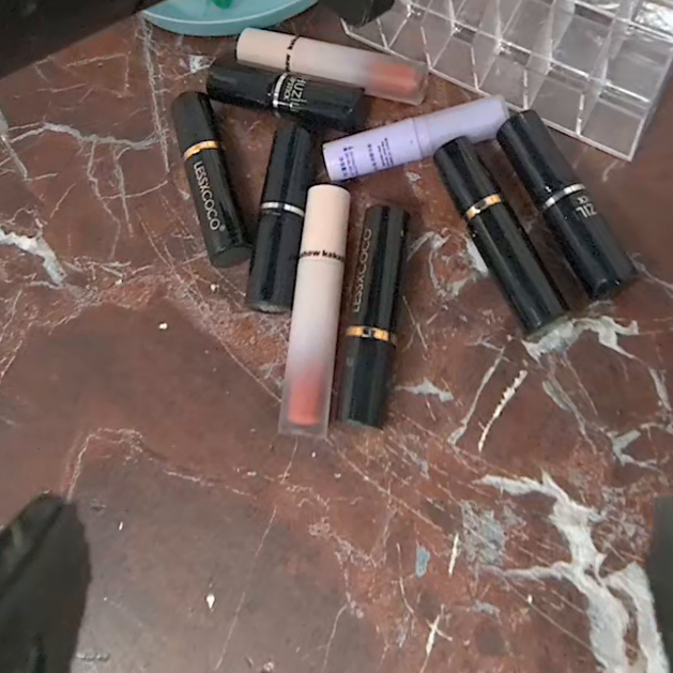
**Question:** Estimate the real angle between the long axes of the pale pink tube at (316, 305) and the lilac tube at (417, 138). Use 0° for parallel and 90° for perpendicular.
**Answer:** 71°

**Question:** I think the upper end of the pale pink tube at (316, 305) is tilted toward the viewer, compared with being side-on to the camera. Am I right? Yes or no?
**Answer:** no

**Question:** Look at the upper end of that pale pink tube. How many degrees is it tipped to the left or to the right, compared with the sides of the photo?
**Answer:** to the right by 6°

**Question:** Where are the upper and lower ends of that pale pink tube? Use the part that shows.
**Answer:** (329, 185) and (301, 434)

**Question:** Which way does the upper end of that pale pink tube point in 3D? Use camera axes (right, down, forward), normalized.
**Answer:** x=0.10, y=-0.99, z=0.13

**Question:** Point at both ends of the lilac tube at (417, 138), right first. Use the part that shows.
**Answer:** (509, 109) and (326, 166)

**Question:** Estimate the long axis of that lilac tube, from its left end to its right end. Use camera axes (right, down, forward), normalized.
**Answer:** x=0.95, y=-0.26, z=-0.15

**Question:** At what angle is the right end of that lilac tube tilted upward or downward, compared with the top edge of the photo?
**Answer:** upward by 17°

